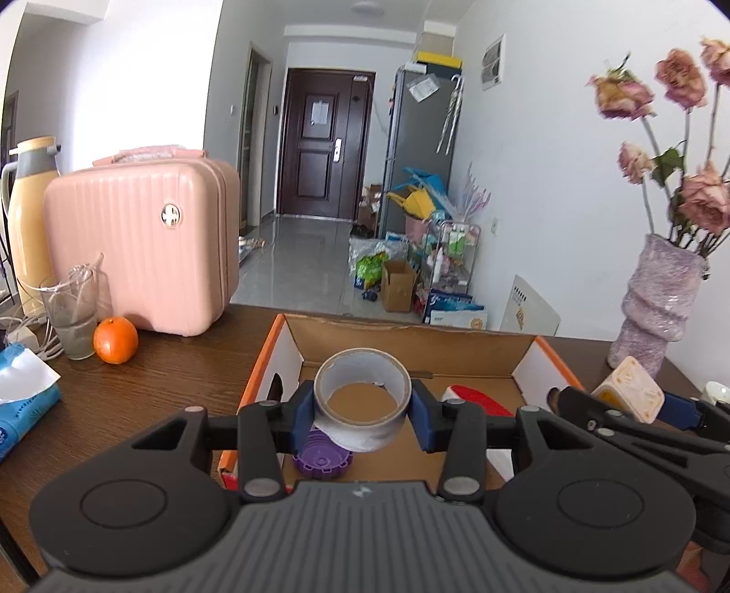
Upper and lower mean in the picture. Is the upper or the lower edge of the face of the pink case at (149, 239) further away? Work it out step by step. Normal (right, down, forward): (0.06, 0.43, -0.90)
Result: the lower edge
